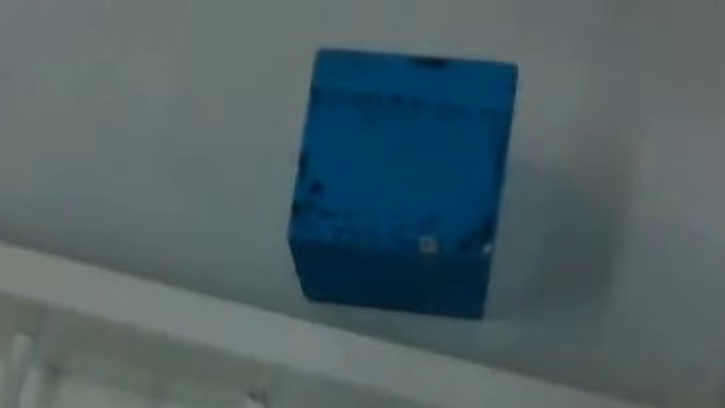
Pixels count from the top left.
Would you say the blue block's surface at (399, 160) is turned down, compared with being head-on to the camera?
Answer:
No.
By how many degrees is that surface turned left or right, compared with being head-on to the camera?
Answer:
5 degrees left.
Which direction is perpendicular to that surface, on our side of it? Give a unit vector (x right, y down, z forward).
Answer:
[-0.11, -0.36, -0.93]
